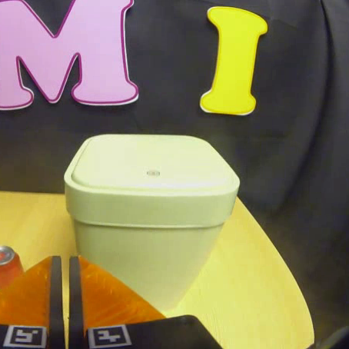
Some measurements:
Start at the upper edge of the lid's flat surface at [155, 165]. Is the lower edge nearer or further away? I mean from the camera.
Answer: Nearer.
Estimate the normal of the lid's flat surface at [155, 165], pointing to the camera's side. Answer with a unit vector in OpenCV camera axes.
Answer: [0.10, -0.89, -0.45]
